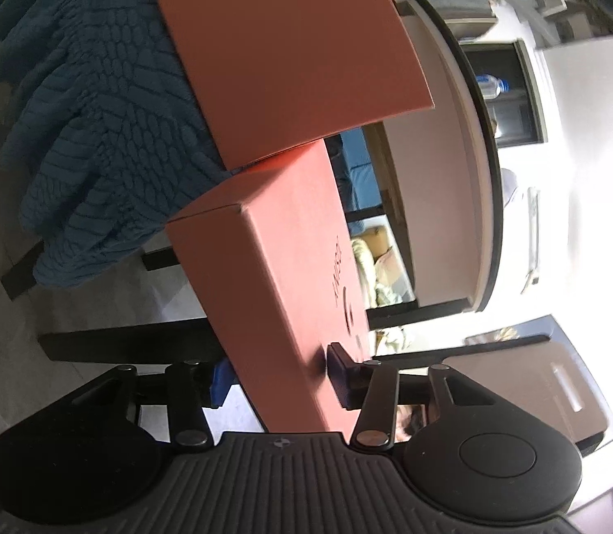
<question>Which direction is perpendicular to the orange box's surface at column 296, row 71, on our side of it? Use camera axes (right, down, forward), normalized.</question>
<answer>[-0.14, 0.46, -0.88]</answer>
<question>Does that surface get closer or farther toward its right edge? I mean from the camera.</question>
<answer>closer</answer>
